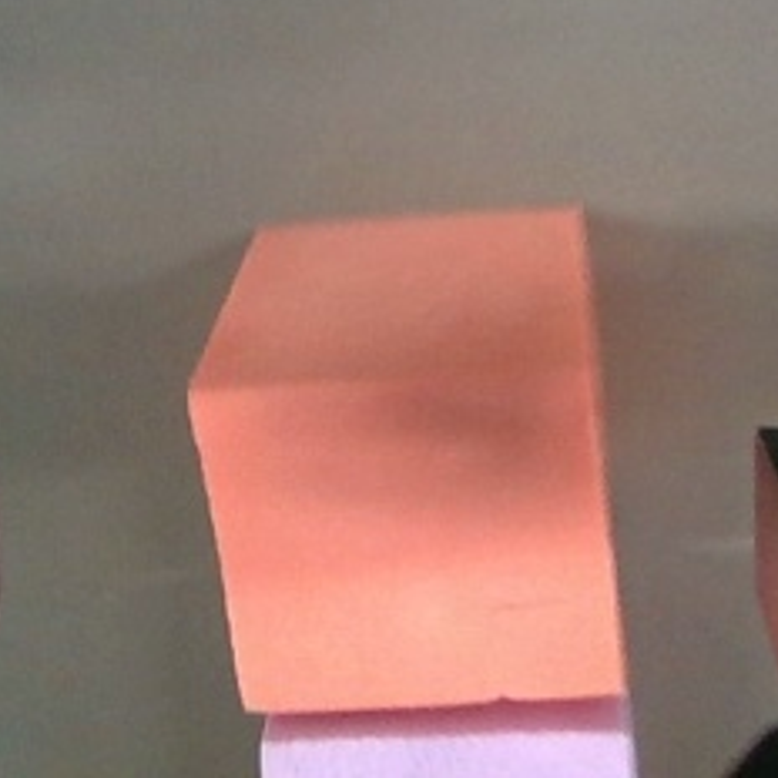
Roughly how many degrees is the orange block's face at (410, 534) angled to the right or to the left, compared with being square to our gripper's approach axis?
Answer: To the left by 4 deg
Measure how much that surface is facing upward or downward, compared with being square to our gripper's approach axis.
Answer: Downward by 5 deg
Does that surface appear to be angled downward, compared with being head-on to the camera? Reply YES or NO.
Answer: YES
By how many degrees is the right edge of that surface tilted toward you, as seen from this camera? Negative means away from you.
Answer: 7
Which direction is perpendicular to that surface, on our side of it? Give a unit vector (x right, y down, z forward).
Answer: x=-0.11, y=0.48, z=-0.87
